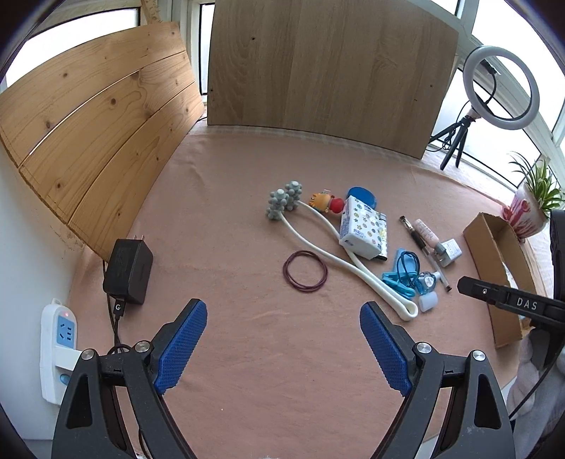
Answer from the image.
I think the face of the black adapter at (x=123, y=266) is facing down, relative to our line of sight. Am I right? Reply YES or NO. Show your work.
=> Normal (right, down, forward): x=0.16, y=-0.56, z=-0.81
Result: NO
